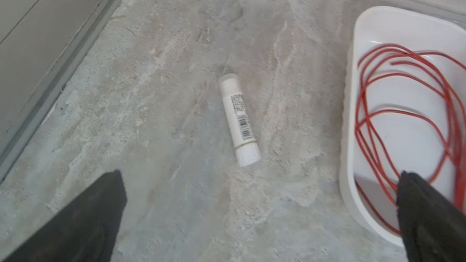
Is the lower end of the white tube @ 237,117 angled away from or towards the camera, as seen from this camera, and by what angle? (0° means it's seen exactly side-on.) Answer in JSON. {"direction": "towards", "degrees": 17}
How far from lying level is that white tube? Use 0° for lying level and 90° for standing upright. 0°
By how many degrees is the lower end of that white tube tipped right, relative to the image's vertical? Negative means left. 16
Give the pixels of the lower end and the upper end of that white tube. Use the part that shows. 251,164 and 225,74
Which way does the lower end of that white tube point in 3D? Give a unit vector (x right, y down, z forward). x=0.30, y=0.92, z=-0.25
